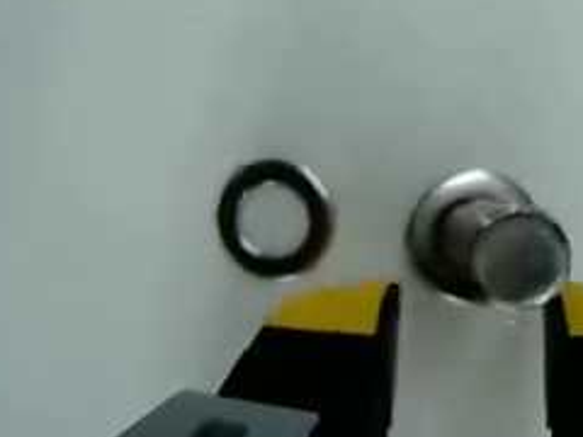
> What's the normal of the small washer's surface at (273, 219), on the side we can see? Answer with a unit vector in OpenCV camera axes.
[-0.20, 0.05, -0.98]
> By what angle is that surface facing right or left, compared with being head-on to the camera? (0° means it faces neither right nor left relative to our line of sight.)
14° left.
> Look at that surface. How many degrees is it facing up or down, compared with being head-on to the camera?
3° down.
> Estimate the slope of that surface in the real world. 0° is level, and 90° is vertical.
0°.
